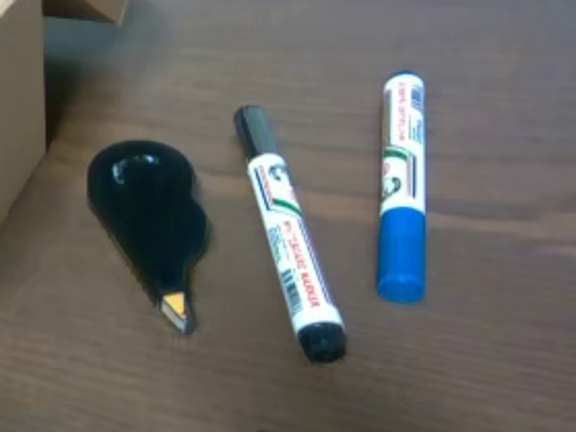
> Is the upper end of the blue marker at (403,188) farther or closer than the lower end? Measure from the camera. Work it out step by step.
Ends: upper (403,72); lower (403,302)
Axis, lower to upper (right, down, forward): (0.08, -0.71, 0.70)
Result: farther
